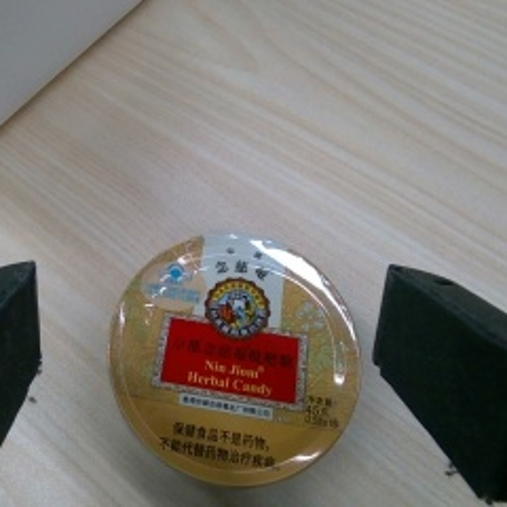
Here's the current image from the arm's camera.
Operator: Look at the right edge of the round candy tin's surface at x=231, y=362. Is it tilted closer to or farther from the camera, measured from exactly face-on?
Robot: farther
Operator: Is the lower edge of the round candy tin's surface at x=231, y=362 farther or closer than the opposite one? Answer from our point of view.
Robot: closer
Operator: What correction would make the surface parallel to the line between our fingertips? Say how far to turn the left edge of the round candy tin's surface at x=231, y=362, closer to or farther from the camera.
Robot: 0°
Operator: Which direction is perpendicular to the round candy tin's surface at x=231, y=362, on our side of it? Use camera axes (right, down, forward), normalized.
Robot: [0.18, -0.38, -0.91]
